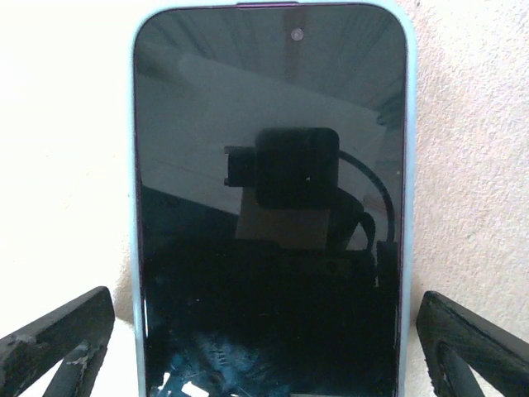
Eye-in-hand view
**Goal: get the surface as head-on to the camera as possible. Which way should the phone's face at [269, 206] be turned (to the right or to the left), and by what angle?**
turn it to the right by 2 degrees

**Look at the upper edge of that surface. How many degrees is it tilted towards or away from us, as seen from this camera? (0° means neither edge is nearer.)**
towards us by 5 degrees

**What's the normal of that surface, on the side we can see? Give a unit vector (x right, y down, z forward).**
x=-0.04, y=0.06, z=-1.00

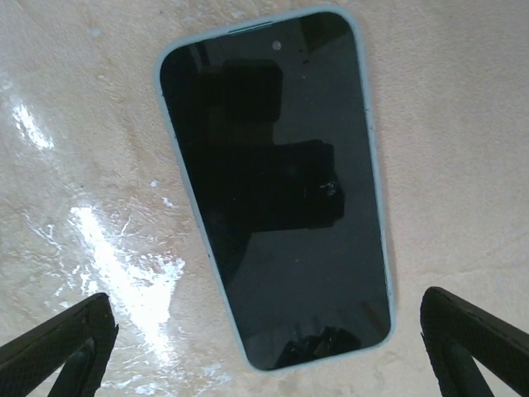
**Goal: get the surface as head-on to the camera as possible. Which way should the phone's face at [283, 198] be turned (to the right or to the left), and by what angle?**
turn it to the left by 7 degrees

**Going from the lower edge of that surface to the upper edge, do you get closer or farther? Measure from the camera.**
closer

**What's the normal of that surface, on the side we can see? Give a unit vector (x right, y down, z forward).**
x=0.07, y=0.31, z=-0.95

